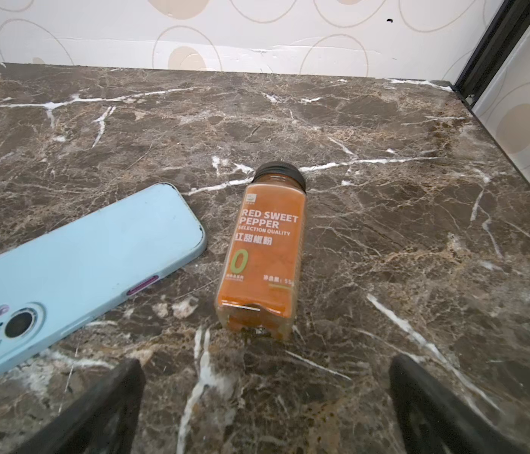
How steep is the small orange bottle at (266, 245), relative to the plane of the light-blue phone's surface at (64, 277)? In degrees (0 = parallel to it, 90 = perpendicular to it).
2 degrees

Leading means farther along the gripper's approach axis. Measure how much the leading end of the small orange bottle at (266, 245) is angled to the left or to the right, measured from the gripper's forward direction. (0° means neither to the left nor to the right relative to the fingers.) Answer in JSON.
{"direction": "right", "degrees": 11}

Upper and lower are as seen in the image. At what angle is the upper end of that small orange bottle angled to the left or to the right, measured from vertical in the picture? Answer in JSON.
{"direction": "right", "degrees": 10}

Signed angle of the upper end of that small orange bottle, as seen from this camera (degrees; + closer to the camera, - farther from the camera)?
-34

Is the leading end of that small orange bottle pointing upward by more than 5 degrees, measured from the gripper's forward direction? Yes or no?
yes

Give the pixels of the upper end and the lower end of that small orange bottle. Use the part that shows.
(281, 161) and (250, 334)

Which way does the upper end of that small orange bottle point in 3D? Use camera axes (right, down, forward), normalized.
x=0.17, y=-0.81, z=0.56

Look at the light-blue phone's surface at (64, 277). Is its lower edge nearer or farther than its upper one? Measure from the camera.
nearer

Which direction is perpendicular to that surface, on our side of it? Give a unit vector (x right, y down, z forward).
x=0.02, y=-0.59, z=-0.80

